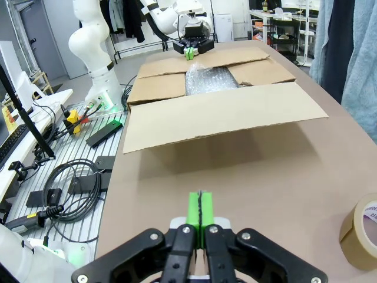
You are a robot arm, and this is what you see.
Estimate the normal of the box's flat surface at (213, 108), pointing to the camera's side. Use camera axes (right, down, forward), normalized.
x=-0.15, y=-0.74, z=-0.65
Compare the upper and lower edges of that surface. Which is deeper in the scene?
Upper.
